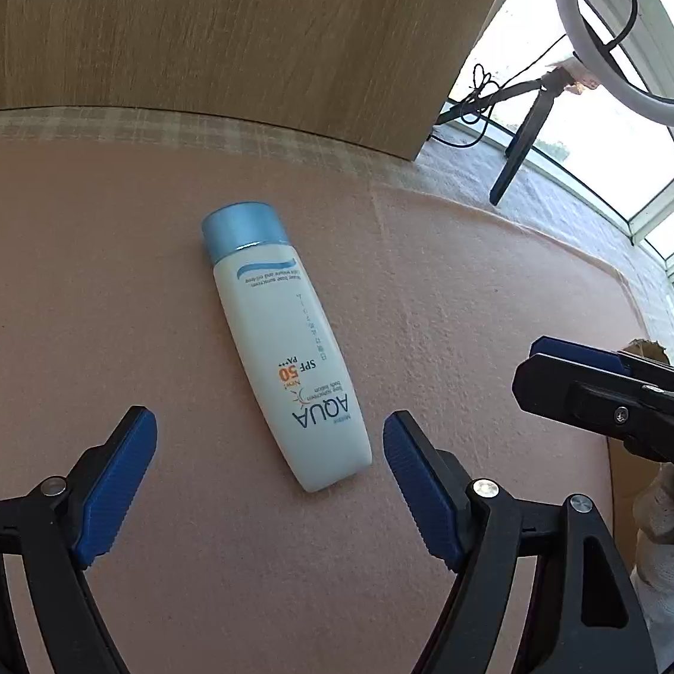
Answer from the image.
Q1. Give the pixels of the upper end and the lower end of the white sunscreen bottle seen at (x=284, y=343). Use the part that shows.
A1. (x=232, y=203) and (x=336, y=482)

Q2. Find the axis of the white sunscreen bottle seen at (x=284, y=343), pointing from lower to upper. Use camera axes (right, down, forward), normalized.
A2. [-0.38, -0.91, 0.17]

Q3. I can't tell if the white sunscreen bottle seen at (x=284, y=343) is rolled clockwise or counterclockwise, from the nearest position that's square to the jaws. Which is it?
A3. counterclockwise

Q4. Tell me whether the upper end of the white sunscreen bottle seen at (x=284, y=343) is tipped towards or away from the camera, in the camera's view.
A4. away from the camera

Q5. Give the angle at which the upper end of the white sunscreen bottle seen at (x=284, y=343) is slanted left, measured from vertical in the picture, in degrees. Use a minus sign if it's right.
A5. 21

